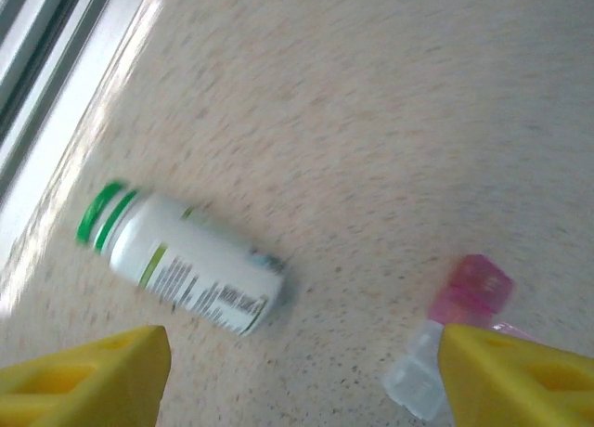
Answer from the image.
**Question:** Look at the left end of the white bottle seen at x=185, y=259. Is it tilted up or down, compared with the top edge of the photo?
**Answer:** Up.

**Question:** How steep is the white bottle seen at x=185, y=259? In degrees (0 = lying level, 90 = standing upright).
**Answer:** 3 deg.

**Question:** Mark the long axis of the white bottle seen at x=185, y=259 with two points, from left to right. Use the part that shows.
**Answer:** x=89, y=204 and x=273, y=308

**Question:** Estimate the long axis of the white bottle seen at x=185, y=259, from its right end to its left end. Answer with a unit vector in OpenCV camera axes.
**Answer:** (-0.84, -0.52, -0.14)

